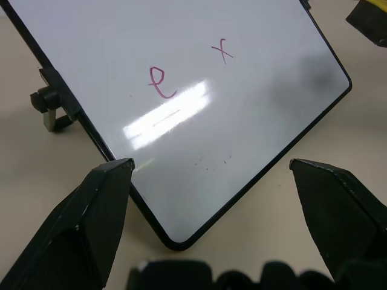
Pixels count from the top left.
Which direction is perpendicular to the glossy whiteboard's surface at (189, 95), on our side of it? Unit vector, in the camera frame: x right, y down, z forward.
(0.43, -0.22, -0.88)
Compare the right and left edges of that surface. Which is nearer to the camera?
The left edge.
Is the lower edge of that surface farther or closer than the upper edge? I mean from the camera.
Closer.
